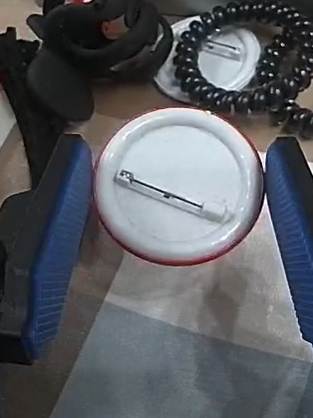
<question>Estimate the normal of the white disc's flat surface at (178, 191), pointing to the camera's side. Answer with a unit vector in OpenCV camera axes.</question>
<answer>x=-0.09, y=-0.27, z=-0.96</answer>
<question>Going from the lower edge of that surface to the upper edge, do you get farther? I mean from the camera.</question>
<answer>yes</answer>
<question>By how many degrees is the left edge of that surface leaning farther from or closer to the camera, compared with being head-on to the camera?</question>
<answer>farther from the camera by 3 deg</answer>
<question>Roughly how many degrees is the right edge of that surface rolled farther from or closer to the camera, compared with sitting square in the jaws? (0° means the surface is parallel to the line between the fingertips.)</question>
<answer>closer to the camera by 3 deg</answer>
